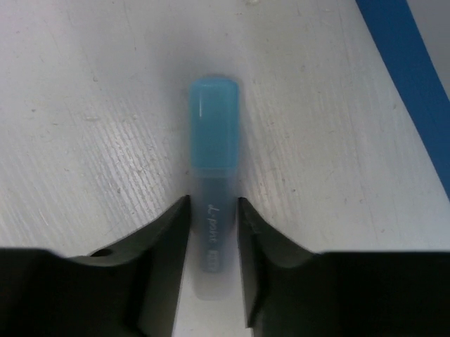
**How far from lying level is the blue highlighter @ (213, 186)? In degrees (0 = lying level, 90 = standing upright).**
1°

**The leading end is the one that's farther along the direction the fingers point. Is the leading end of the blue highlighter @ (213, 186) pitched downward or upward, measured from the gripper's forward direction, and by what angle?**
53° up

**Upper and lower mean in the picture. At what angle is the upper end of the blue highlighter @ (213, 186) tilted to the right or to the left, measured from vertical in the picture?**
0°

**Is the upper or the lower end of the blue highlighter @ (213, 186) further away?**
lower

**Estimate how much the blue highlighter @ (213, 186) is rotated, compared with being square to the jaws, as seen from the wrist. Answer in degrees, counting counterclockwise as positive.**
0

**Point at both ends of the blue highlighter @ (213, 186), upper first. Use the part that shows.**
(212, 77) and (213, 298)

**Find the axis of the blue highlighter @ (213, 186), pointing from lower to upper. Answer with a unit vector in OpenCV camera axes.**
[0.01, -0.97, -0.23]

